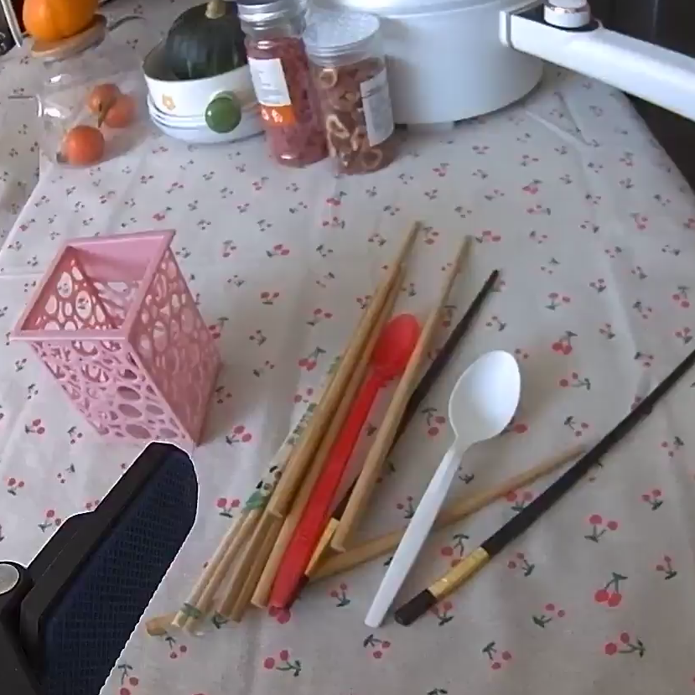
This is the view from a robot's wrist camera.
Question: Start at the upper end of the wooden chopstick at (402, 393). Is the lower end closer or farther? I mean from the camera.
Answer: closer

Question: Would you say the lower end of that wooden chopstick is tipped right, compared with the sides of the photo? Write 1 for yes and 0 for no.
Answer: 0

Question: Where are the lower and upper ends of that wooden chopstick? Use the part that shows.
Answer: (337, 550) and (468, 235)

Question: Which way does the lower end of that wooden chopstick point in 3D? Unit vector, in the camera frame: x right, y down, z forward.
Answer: (-0.37, 0.70, -0.60)

